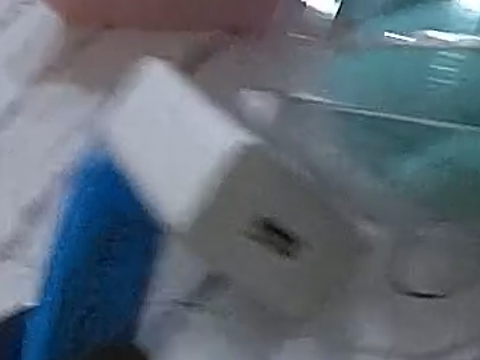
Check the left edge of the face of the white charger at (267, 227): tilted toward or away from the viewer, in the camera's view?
Toward the viewer.

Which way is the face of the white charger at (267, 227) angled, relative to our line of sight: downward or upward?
Downward.

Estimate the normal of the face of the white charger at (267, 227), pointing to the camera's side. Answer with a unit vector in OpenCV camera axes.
(0.39, 0.37, -0.85)

